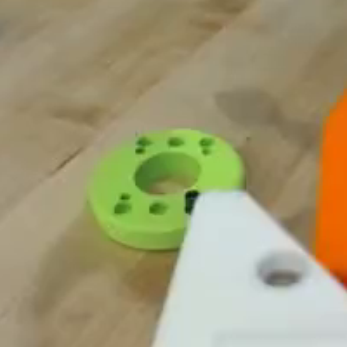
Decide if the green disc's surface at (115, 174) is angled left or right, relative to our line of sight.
left

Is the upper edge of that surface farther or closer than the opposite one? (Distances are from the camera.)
farther

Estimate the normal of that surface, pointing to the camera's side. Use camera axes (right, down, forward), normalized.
[-0.11, -0.71, -0.69]

